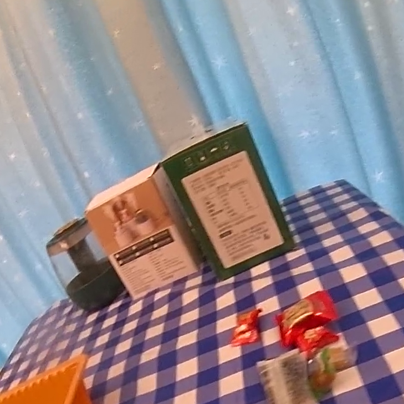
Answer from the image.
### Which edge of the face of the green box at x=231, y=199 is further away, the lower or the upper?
Lower.

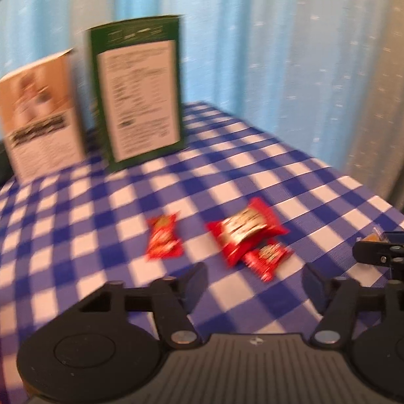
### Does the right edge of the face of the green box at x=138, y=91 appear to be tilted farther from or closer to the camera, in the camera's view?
Farther.

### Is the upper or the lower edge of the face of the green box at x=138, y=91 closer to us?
Upper.

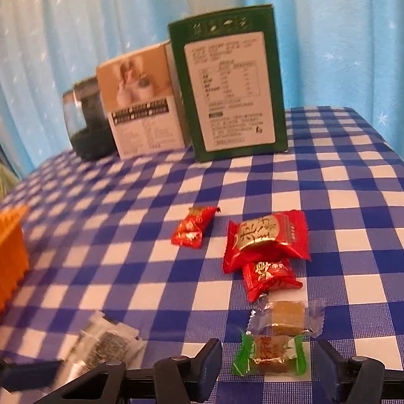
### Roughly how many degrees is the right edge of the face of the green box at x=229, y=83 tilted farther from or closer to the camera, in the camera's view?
Closer by 5 deg.

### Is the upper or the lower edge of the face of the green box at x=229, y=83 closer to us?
Upper.

